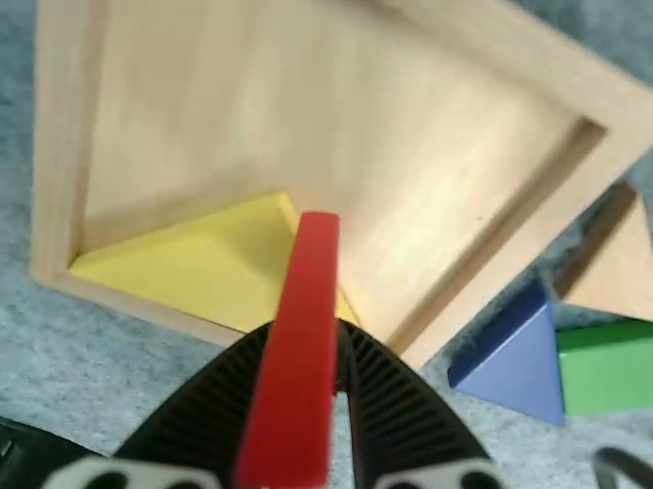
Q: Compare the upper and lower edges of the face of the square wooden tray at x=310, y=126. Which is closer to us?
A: upper
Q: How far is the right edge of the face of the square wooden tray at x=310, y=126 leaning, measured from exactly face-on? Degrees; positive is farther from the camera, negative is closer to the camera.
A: -7
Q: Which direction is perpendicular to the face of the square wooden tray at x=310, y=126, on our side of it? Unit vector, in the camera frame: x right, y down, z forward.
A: [-0.08, 0.63, -0.77]
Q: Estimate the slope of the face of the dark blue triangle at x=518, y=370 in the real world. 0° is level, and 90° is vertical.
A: 2°
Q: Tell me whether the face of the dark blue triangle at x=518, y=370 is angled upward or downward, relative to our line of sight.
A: down
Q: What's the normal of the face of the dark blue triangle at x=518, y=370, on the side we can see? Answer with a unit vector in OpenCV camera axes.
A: [-0.09, 0.60, -0.80]
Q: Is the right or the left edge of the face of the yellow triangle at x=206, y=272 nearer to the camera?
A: right
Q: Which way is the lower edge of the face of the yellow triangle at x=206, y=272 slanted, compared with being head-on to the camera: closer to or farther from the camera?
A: farther
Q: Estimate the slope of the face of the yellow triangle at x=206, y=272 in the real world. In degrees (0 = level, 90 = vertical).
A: 1°
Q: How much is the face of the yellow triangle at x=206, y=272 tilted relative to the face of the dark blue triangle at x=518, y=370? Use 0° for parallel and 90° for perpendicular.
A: 2°
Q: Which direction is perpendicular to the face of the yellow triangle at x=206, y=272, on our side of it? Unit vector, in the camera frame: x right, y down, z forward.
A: [-0.09, 0.63, -0.77]
